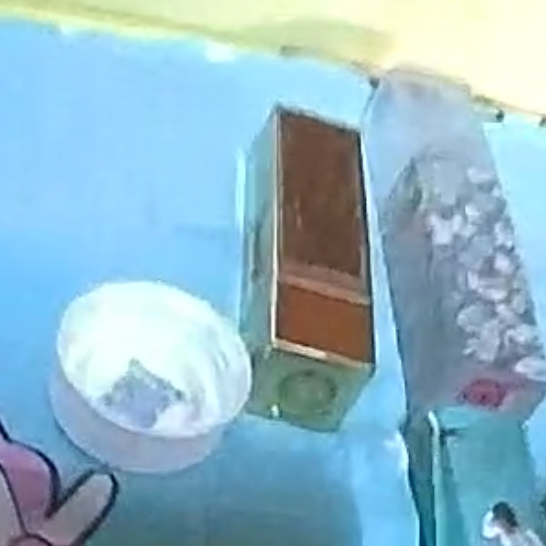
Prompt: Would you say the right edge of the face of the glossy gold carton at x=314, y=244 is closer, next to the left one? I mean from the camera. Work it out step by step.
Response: Normal (right, down, forward): x=0.34, y=-0.65, z=-0.68
Result: no

